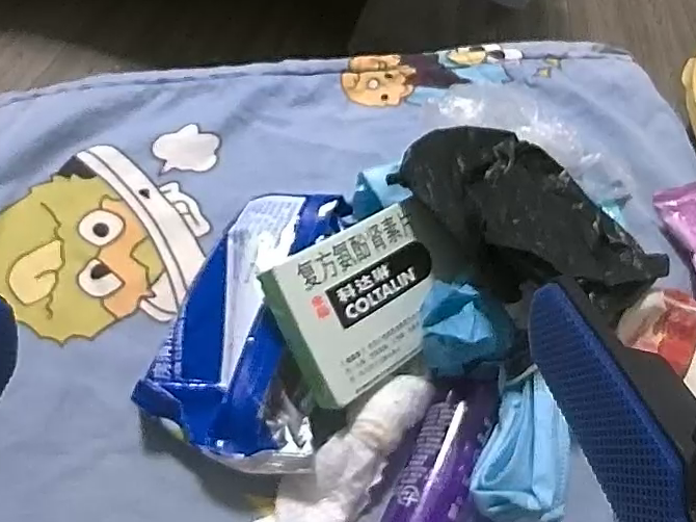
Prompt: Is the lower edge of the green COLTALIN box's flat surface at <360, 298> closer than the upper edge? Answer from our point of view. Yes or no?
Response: yes

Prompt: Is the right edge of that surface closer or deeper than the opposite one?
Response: deeper

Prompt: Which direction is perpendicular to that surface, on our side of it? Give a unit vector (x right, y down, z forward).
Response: [0.53, -0.18, -0.83]

